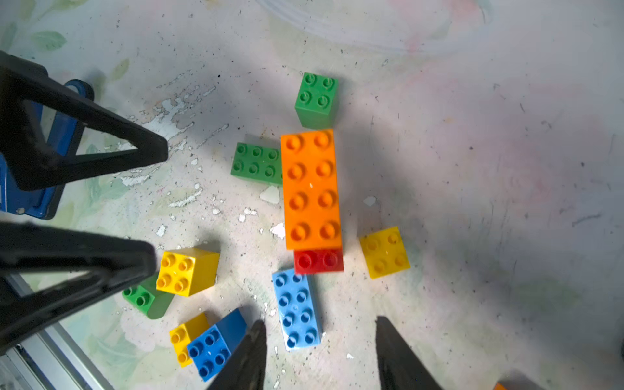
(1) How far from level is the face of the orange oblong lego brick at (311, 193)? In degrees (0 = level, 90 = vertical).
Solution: 3°.
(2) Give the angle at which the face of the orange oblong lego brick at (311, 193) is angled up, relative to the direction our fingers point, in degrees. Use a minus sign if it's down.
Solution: 33
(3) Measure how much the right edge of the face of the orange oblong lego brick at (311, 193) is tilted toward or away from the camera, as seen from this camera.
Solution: Toward by 4°.
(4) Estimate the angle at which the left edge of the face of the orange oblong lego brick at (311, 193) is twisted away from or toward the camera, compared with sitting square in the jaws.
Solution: Away by 3°.
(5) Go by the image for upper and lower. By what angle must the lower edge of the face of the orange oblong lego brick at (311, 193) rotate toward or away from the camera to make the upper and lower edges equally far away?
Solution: Turn it away from the camera by 8°.
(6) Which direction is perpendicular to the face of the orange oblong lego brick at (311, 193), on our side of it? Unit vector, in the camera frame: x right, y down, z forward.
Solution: [-0.07, -0.14, -0.99]
